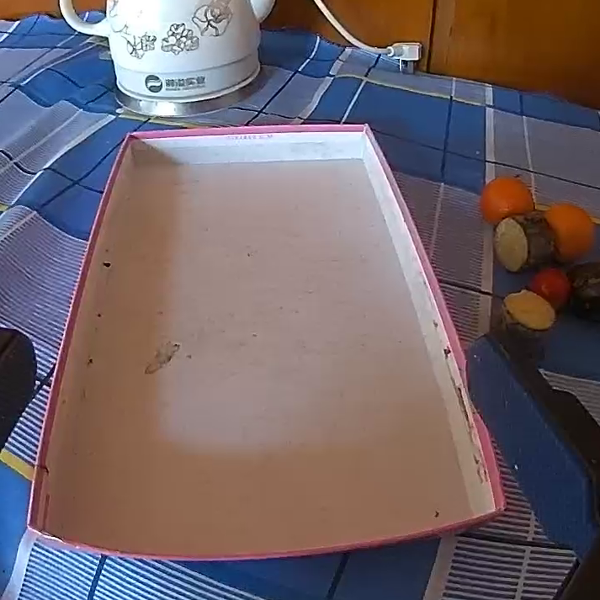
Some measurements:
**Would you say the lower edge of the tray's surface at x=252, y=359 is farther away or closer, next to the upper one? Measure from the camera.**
closer

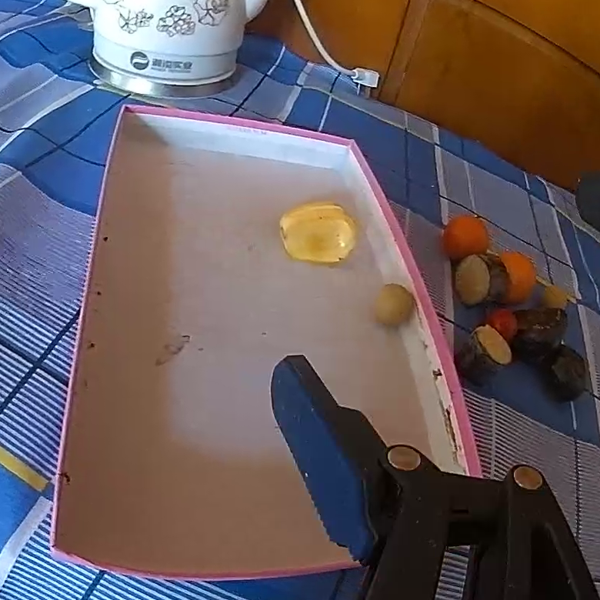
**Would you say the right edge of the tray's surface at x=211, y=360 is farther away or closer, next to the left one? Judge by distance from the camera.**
farther away

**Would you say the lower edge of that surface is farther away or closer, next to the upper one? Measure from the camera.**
closer

